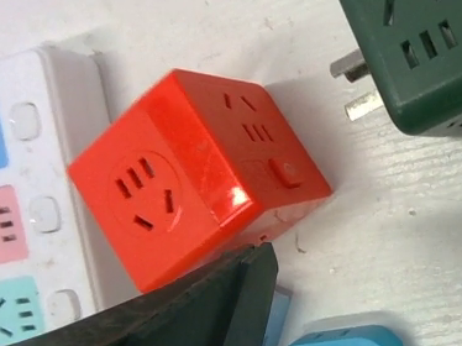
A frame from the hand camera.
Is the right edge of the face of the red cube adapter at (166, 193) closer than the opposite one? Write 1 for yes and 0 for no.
1

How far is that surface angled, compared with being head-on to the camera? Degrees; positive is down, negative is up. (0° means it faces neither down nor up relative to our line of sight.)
5

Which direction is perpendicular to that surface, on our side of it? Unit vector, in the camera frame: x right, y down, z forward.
x=-0.56, y=0.03, z=-0.83

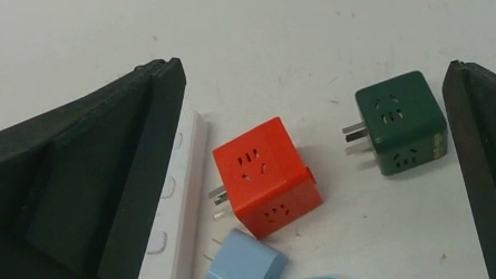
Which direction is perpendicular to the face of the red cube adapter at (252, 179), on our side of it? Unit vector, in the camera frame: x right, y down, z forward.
x=-0.30, y=-0.46, z=-0.83

